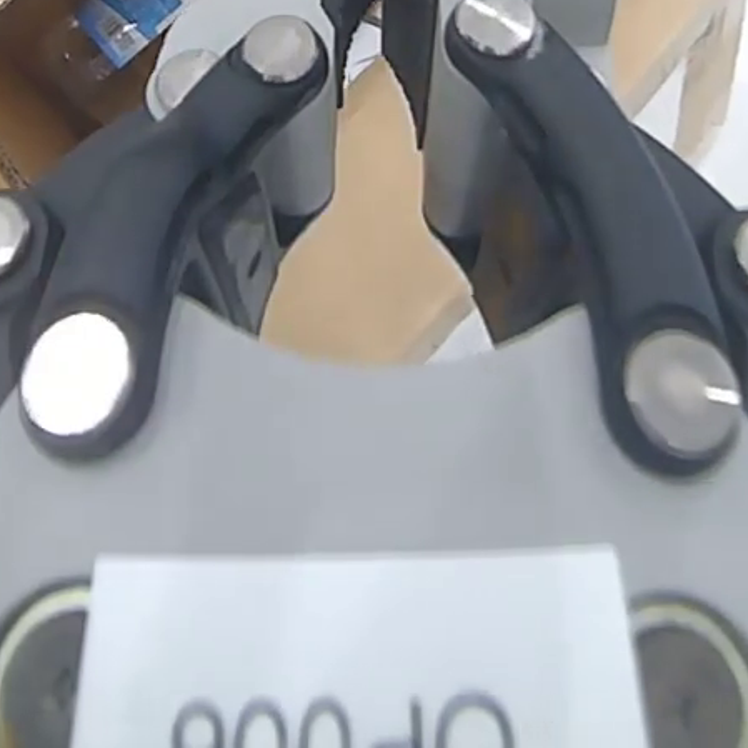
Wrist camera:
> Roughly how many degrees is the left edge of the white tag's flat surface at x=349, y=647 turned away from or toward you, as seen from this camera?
away by 2 degrees
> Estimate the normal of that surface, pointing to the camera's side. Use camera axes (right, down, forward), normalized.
x=-0.01, y=-0.29, z=-0.96
